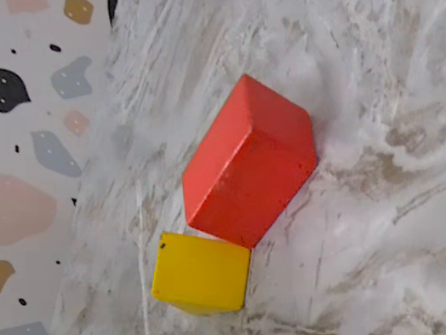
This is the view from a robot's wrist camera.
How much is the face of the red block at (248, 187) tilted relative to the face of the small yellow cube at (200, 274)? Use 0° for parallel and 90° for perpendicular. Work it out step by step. Normal (right, down, forward): x=0.01, y=0.69, z=-0.72
Other normal: x=-0.34, y=-0.39, z=-0.86
Result: 70°
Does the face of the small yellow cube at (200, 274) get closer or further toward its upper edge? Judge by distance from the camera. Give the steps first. Normal (right, down, forward): x=-0.34, y=-0.39, z=-0.86
Result: further
